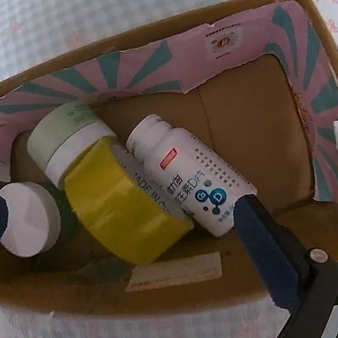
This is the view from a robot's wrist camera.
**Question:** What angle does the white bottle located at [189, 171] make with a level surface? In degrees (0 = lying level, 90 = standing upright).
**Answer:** 6 degrees

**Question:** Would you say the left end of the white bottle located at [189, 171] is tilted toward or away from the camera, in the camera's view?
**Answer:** away

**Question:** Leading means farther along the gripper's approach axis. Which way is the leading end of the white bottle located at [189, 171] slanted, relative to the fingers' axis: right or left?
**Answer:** left

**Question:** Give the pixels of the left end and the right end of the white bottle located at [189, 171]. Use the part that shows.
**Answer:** [138, 124] and [240, 219]

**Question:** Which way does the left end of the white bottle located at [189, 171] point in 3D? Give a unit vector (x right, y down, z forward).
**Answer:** (-0.71, -0.68, 0.19)

